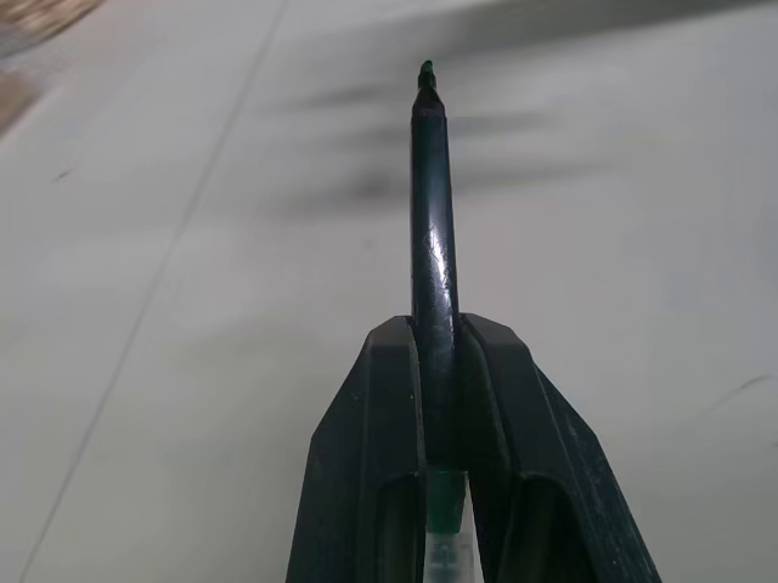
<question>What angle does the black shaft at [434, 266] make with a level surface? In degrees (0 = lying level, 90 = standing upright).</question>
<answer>8°</answer>
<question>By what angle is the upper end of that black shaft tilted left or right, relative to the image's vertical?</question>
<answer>left by 2°</answer>
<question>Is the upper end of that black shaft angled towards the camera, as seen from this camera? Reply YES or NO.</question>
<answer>NO</answer>
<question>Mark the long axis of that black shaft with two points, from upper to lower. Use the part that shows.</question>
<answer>[427, 61] and [439, 464]</answer>
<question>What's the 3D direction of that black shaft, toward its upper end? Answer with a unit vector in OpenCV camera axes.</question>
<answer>(0.01, -0.90, 0.43)</answer>
